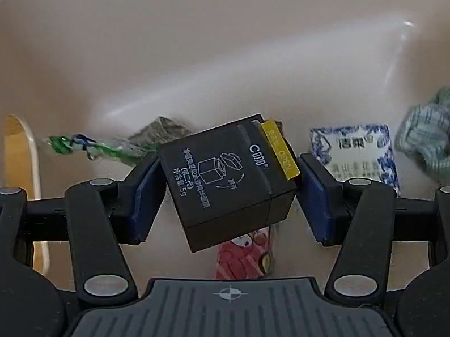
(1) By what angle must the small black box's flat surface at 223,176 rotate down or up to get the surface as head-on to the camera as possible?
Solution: turn it 23 degrees down
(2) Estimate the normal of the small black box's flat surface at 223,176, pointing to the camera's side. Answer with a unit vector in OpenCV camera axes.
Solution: (-0.02, -0.41, -0.91)
